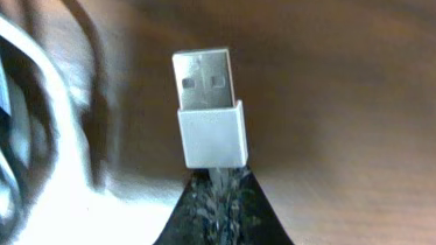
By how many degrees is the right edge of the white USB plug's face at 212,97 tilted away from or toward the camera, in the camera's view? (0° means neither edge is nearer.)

7° toward the camera.

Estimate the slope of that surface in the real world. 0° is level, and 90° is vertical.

11°.

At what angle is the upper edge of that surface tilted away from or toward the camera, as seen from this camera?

10° toward the camera.

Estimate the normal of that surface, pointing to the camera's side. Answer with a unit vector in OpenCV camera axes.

(-0.11, 0.23, -0.97)

